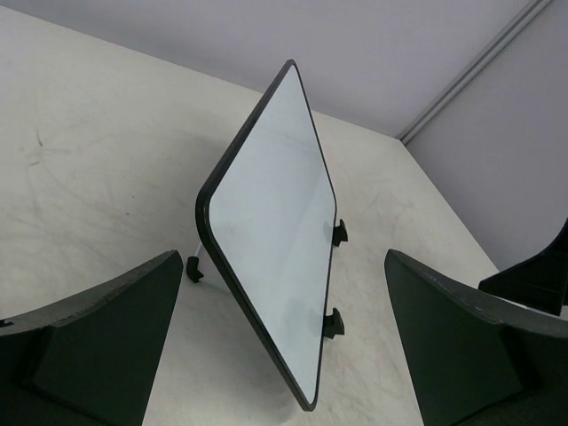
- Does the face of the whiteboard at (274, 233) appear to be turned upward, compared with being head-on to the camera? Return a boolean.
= true
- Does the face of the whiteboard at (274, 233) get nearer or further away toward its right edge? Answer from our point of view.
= further away
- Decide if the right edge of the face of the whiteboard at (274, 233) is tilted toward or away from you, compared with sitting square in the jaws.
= away
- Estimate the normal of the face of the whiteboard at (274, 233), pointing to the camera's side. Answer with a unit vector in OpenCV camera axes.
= [0.94, -0.15, -0.31]
